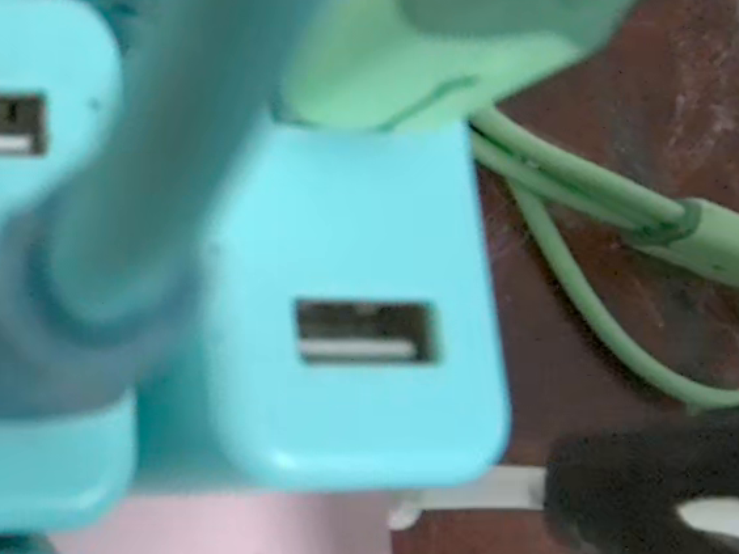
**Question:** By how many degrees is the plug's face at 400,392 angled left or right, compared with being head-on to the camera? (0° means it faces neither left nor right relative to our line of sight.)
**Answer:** 37° right.

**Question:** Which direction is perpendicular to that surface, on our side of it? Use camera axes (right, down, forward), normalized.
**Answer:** (0.57, -0.21, -0.79)

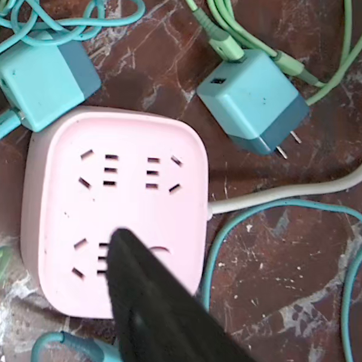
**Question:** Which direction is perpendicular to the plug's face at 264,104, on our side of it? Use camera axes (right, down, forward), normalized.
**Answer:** (0.53, 0.21, -0.82)

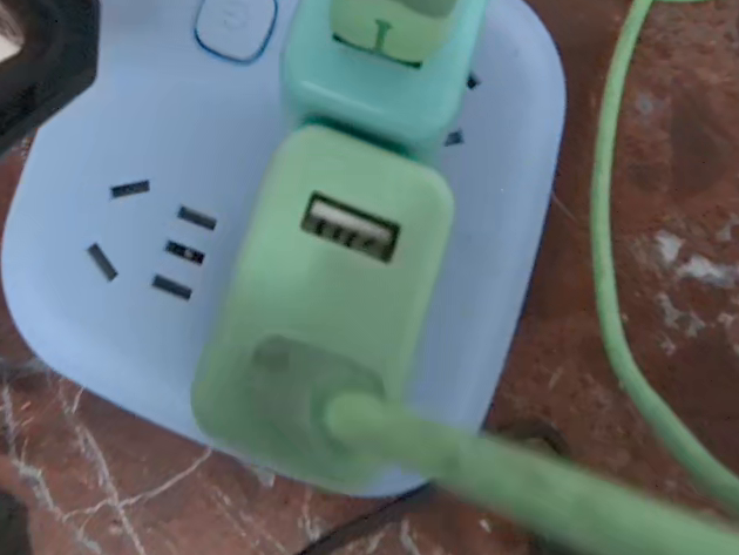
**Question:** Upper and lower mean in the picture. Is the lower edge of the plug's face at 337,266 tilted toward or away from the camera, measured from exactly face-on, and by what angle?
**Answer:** 2° toward.

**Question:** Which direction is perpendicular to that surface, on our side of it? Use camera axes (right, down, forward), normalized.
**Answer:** (0.07, -0.03, -1.00)

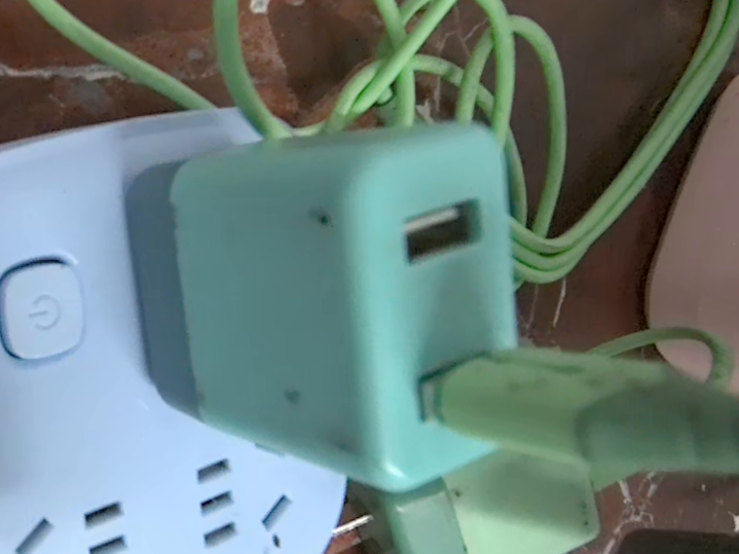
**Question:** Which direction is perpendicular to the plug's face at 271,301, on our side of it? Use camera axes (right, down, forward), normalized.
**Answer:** (-0.61, 0.23, -0.76)

